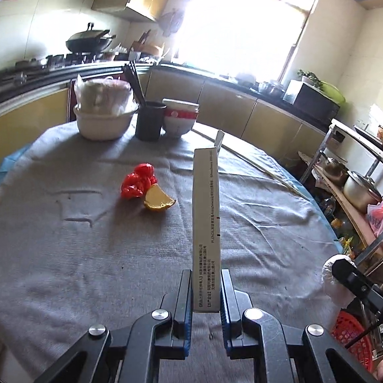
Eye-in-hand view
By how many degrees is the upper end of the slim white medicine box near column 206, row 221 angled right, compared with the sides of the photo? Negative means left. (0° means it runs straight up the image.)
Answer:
-1
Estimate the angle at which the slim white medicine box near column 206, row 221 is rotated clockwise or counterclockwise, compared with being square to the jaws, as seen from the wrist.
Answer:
1 deg counterclockwise
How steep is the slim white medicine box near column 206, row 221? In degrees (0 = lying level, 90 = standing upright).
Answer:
25 deg
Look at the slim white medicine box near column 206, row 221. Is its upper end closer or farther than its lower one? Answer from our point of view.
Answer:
Farther
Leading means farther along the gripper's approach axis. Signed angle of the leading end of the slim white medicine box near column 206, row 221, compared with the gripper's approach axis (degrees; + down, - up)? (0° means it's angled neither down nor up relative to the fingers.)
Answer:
-56
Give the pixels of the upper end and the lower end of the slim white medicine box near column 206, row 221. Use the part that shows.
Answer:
column 204, row 130 and column 207, row 313
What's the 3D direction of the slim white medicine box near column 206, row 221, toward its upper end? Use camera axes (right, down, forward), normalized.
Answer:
(0.01, -0.89, 0.46)
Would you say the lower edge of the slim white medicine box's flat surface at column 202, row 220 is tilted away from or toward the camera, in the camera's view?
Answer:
Toward
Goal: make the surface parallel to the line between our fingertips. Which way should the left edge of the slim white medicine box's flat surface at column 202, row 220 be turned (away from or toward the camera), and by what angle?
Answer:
Turn it 7 deg toward the camera
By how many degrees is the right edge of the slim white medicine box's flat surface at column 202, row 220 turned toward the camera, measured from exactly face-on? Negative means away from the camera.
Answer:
7
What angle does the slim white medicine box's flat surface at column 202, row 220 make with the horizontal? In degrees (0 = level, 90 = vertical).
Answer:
35 deg
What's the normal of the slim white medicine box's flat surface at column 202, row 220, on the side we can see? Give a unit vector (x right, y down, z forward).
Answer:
(-0.16, -0.45, -0.88)
